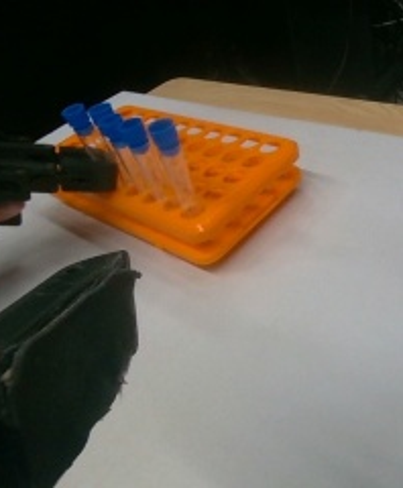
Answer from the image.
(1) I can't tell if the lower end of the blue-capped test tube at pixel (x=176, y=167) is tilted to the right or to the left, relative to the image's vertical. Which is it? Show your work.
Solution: Ends: lower (x=193, y=213); upper (x=159, y=119)
Result: Right.
